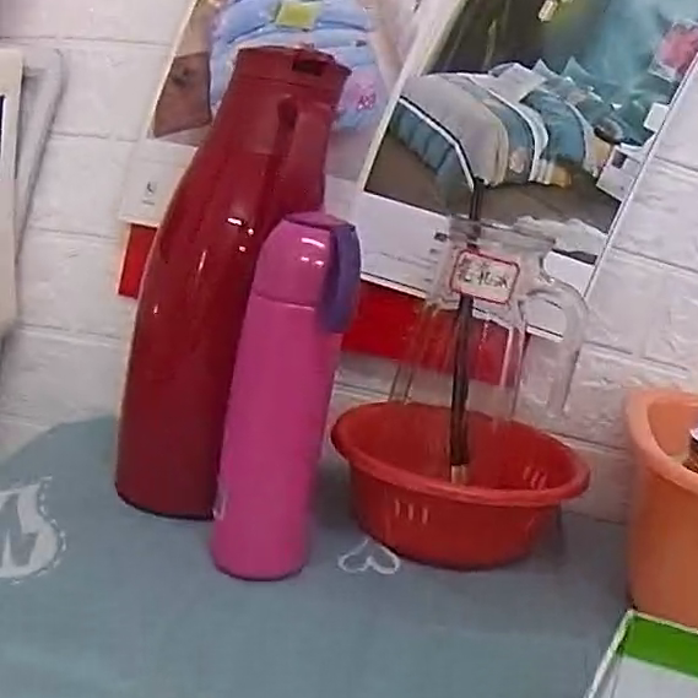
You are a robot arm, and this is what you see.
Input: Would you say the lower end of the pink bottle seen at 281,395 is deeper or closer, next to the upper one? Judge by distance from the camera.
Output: Deeper.
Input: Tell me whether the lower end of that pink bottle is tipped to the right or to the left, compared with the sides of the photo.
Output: To the left.
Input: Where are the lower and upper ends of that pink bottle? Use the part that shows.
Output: 260,581 and 321,212
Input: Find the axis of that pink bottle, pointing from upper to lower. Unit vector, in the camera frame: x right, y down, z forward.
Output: (-0.18, 0.96, 0.23)
